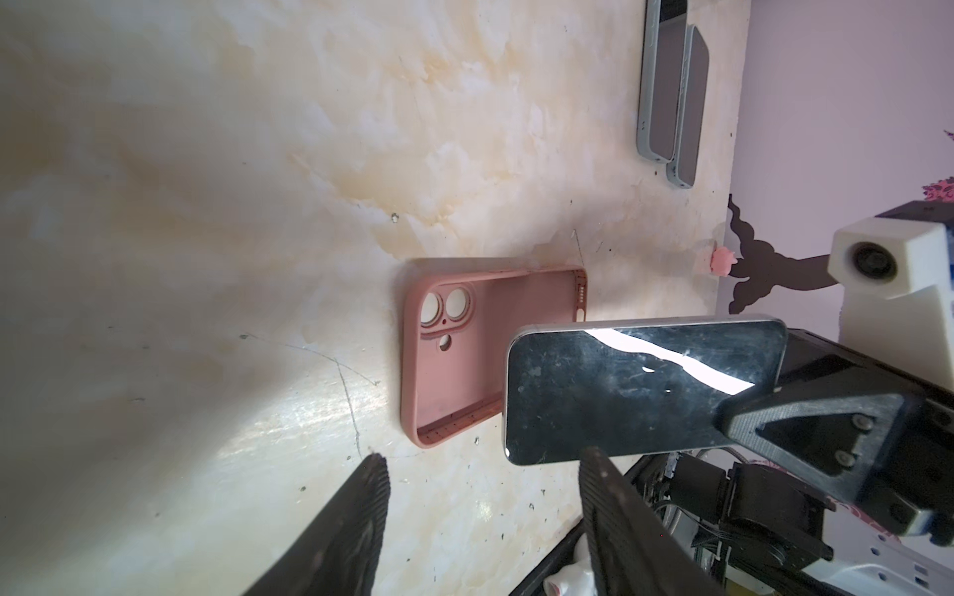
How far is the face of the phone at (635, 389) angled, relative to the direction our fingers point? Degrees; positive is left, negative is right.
-7
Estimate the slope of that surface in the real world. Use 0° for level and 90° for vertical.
38 degrees.
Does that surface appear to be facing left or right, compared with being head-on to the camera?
Right.
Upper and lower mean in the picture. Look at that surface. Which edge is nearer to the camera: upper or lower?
Upper.
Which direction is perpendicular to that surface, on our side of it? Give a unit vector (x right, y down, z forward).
(0.11, 0.29, -0.95)
